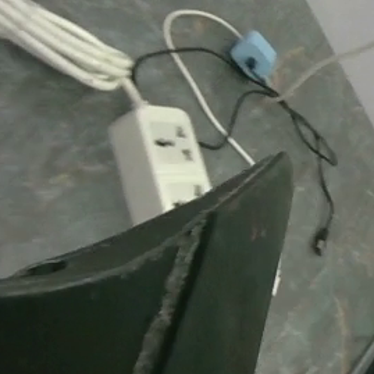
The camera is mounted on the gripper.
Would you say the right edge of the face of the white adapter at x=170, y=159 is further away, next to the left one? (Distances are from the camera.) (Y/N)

Y

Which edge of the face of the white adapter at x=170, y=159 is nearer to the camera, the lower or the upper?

the lower edge

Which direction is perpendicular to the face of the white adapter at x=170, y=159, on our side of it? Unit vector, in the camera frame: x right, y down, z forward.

x=0.61, y=-0.38, z=-0.69

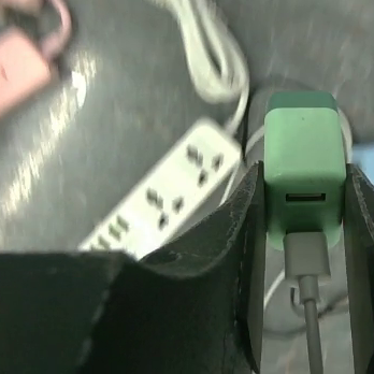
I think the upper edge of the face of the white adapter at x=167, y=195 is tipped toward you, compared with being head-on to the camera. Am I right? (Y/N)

Y

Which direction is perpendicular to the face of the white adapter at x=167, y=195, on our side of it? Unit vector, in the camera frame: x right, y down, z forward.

x=-0.10, y=0.17, z=-0.98

